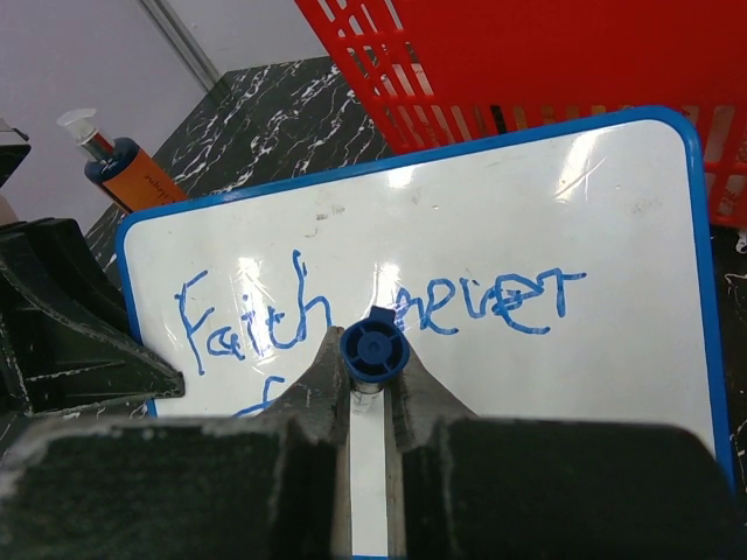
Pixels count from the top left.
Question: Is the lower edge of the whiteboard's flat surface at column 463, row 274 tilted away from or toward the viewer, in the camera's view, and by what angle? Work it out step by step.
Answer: Normal (right, down, forward): x=-0.28, y=0.09, z=-0.95
Result: 5° away.

